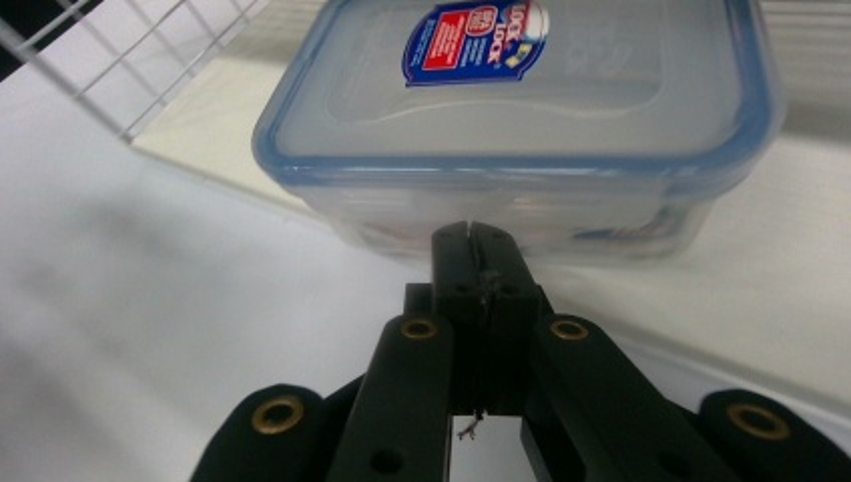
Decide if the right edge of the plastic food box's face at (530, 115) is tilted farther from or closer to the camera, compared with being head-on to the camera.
closer
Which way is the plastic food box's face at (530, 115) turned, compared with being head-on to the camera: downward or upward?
up
